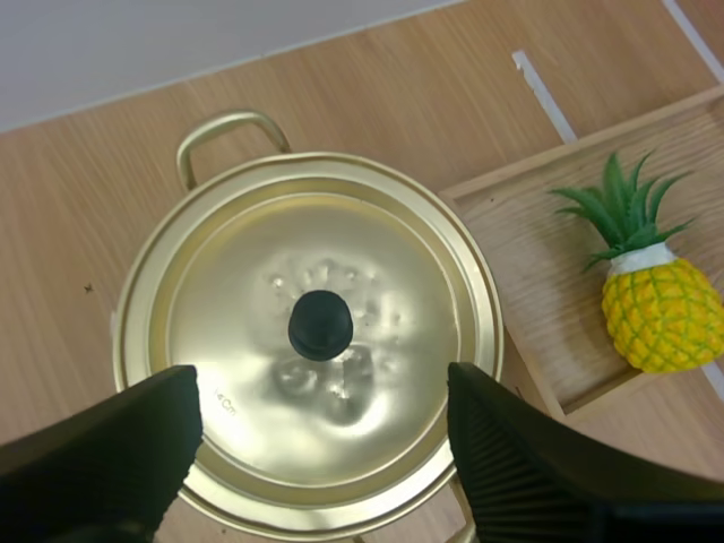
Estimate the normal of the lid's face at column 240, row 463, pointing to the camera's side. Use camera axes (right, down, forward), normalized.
x=0.10, y=-0.26, z=-0.96

